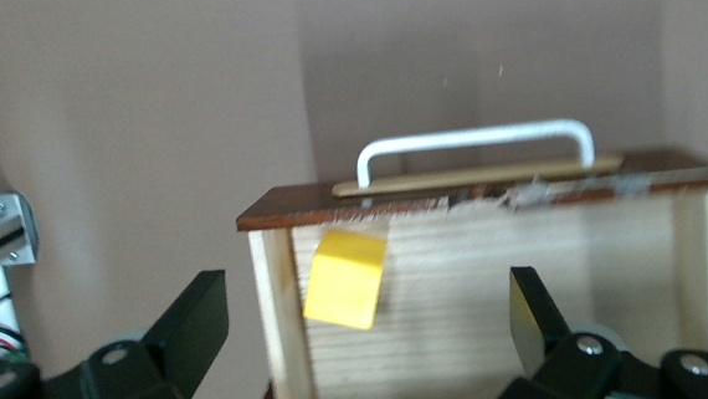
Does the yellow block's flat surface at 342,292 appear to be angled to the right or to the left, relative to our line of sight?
to the left
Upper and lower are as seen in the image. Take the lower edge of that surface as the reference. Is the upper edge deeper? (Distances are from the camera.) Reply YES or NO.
NO
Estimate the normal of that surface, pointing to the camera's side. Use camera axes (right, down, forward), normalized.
[-0.14, 0.31, -0.94]
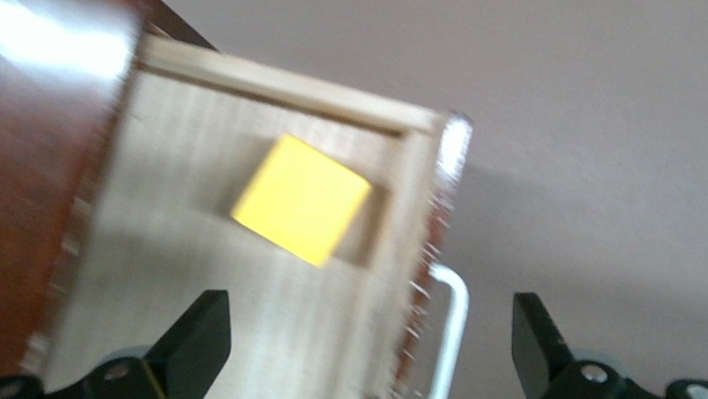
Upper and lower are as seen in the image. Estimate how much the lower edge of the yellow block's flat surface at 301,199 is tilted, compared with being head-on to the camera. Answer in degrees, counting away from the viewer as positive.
5
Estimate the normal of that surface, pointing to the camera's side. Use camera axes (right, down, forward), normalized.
[0.07, 0.08, -0.99]
